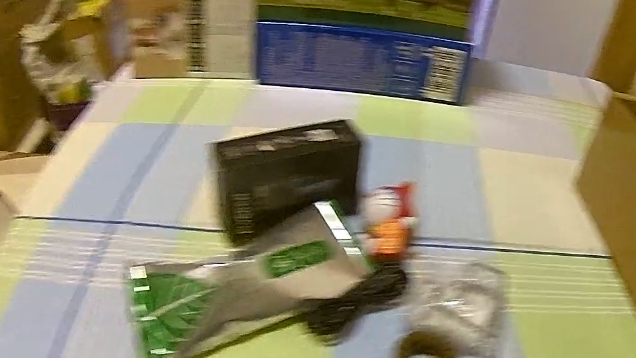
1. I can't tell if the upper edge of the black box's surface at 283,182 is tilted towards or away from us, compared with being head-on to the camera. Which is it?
Towards us.
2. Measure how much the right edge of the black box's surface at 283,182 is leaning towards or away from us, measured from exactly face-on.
20° away from us.
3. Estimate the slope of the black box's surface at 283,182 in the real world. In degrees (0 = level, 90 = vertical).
84°.
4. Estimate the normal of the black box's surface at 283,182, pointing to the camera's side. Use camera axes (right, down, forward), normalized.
(0.35, 0.49, -0.80)
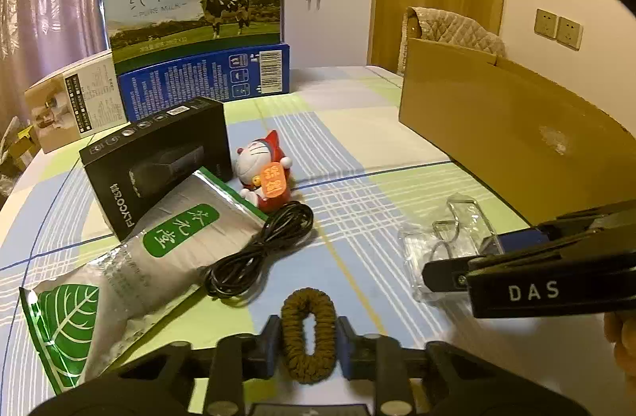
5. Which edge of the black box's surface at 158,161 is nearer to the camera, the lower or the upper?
The upper edge.
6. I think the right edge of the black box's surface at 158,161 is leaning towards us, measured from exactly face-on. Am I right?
No.
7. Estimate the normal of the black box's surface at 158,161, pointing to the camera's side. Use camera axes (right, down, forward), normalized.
(0.73, 0.39, -0.56)
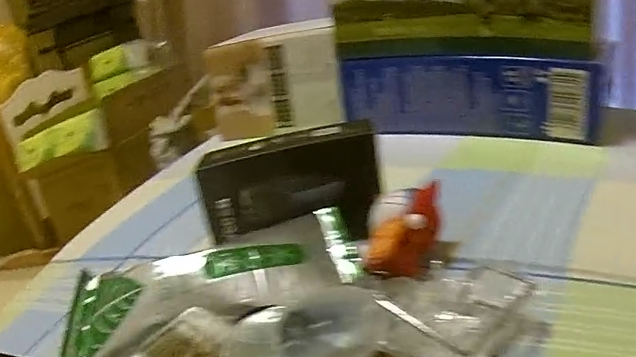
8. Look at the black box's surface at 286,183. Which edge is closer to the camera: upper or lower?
The upper edge.
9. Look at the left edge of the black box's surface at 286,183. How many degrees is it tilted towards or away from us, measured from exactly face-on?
6° away from us.
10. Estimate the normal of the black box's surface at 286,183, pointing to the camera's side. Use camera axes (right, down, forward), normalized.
(-0.05, 0.23, -0.97)
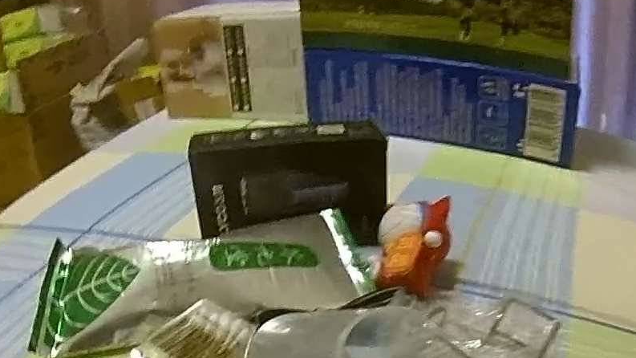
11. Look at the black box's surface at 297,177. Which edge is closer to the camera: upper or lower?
The upper edge.
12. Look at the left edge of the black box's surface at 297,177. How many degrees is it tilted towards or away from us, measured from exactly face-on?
3° towards us.
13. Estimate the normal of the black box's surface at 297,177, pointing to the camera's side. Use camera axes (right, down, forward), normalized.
(0.08, 0.26, -0.96)
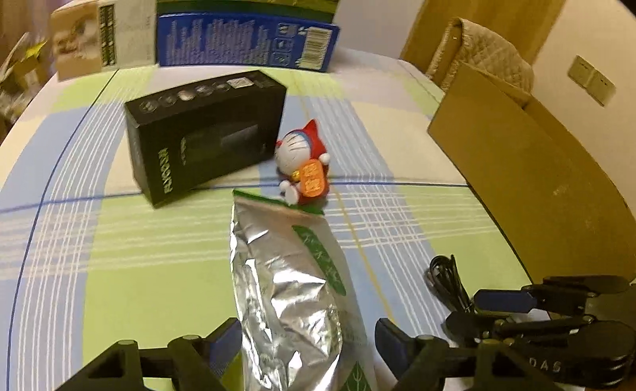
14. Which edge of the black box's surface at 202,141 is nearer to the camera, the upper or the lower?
The upper edge.
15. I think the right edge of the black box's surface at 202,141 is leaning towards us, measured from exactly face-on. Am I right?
No.
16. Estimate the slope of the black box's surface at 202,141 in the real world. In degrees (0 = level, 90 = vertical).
85°.
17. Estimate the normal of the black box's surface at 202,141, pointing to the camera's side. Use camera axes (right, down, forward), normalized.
(0.66, 0.59, -0.48)
